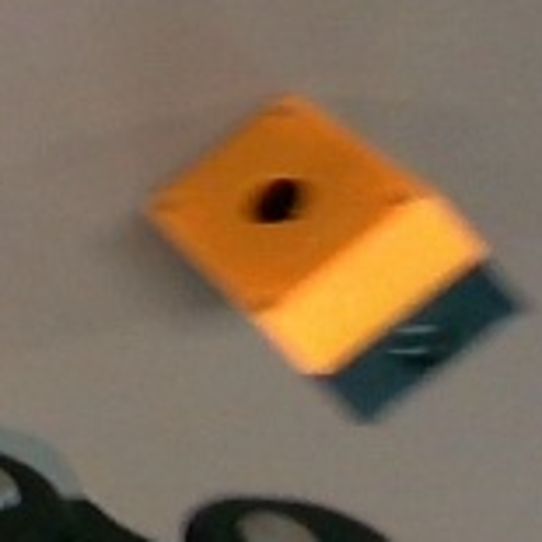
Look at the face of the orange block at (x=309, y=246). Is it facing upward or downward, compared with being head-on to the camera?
Up
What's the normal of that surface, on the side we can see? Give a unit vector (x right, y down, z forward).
[-0.44, -0.54, -0.71]
